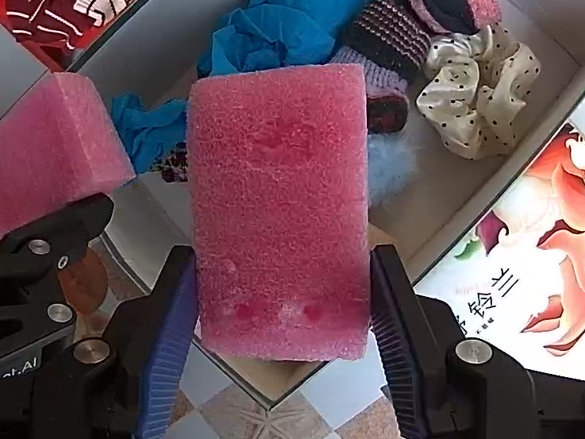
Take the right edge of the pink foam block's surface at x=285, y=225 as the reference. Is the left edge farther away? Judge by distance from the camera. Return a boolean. true
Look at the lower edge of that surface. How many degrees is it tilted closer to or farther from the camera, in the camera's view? 6° farther from the camera
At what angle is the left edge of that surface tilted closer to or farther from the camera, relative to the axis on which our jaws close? 11° farther from the camera
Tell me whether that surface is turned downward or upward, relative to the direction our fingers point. upward
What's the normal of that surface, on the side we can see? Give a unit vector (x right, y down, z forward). x=-0.18, y=0.09, z=-0.98
